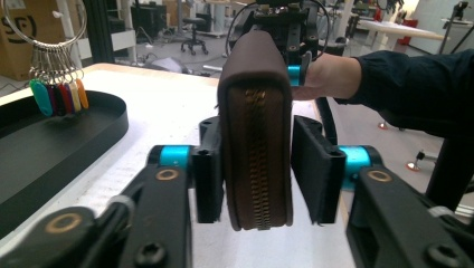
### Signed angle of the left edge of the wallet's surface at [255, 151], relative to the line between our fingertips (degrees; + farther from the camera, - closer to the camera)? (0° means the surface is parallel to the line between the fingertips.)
1

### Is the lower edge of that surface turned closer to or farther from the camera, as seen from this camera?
Farther from the camera

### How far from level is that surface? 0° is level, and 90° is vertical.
80 degrees

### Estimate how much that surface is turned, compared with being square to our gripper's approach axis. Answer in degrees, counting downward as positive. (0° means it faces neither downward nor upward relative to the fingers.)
3

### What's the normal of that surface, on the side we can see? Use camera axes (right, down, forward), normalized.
(-0.02, 0.35, -0.94)

